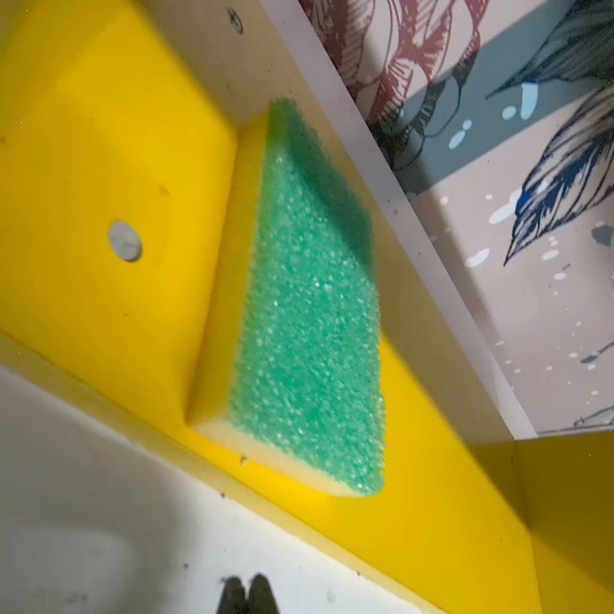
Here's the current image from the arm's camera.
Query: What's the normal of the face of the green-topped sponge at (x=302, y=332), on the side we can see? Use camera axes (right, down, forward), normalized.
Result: [0.80, -0.30, -0.51]
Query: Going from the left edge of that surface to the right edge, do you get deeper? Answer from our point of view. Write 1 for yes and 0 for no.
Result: 1
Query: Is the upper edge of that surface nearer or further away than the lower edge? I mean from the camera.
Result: further away
